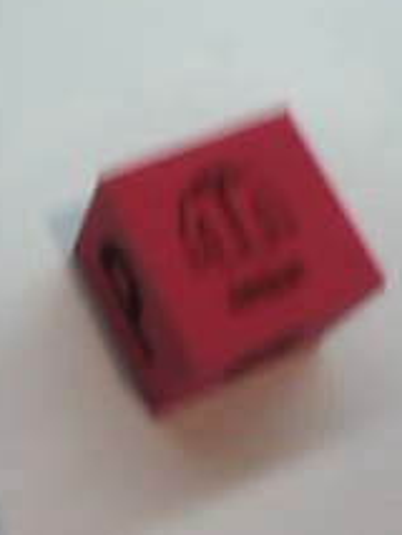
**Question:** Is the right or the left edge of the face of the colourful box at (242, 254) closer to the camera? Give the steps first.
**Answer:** Normal (right, down, forward): x=0.20, y=-0.32, z=-0.93
Result: The left edge

